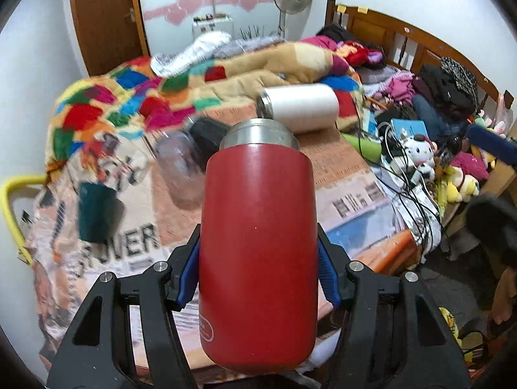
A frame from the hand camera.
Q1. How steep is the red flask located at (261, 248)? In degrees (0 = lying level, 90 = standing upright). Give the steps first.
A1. Ends: upper (260, 118); lower (262, 373)
Axis, lower to upper (right, down, forward): [-0.01, -0.96, 0.28]
Up: [0.00, -0.50, -0.87]
Result: 13 degrees

